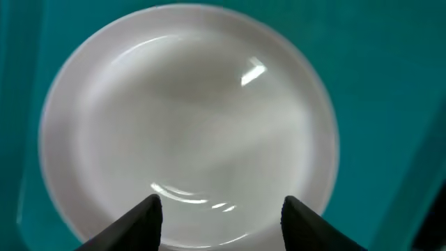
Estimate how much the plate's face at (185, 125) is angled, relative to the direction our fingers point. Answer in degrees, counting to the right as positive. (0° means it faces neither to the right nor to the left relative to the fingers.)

2

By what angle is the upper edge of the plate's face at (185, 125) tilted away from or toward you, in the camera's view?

Toward me by 12 deg.

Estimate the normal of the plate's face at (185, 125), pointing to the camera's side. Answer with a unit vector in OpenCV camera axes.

x=0.03, y=0.20, z=-0.98

